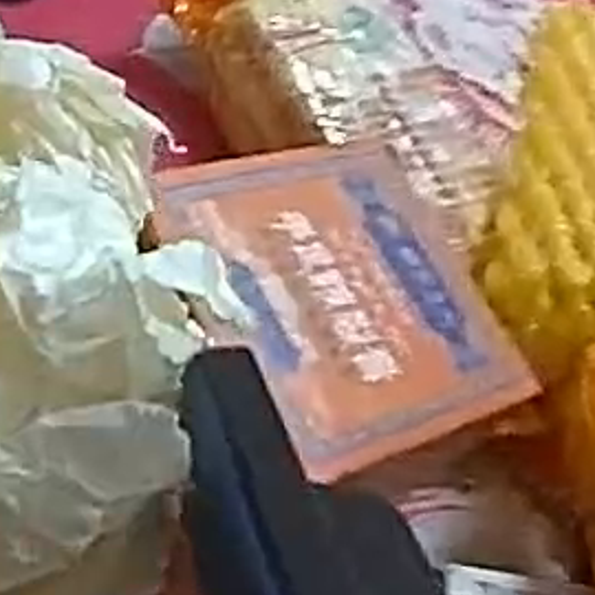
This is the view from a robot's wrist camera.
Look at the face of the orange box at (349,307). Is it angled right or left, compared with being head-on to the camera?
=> Right.
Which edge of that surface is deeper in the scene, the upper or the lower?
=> The upper edge.
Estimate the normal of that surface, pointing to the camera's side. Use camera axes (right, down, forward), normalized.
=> [0.55, -0.52, -0.65]
